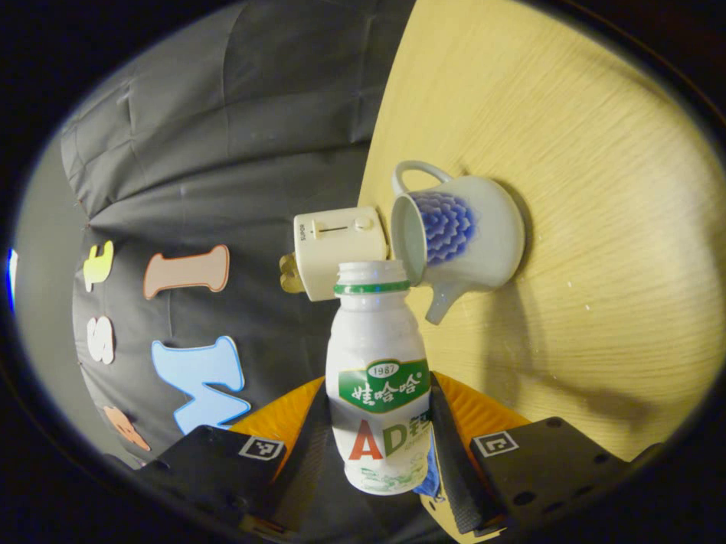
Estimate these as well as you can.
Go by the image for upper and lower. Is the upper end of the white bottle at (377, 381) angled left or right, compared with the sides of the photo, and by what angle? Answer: Left by 5 degrees.
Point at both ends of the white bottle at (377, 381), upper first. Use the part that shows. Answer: (367, 261) and (389, 494)
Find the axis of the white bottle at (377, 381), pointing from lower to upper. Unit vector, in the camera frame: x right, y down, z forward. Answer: [-0.06, -0.99, 0.15]
